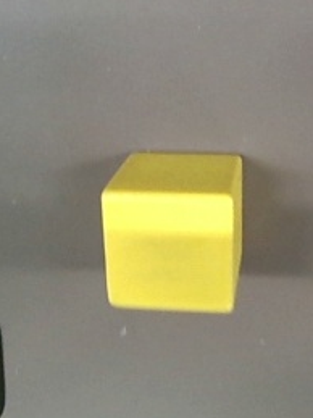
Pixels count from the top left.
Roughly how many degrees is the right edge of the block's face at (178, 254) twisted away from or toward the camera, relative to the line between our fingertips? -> 4 degrees toward.
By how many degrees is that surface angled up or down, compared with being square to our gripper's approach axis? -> 7 degrees down.
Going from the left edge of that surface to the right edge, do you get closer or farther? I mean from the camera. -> Closer.
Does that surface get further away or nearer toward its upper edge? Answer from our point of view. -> Nearer.
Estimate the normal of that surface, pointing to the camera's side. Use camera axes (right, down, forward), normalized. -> (-0.17, 0.36, -0.92)
